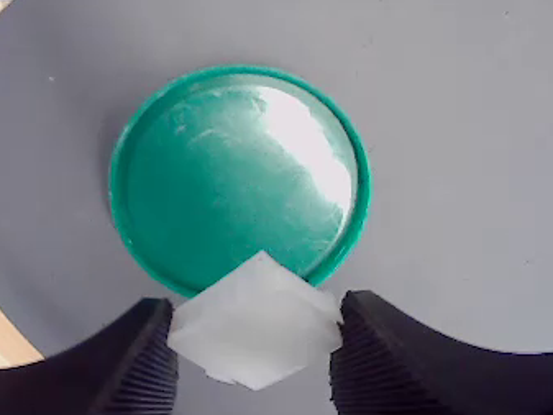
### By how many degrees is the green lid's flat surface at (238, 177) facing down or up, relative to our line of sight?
11° down

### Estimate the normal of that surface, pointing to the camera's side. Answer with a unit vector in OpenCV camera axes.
[0.06, 0.26, -0.96]

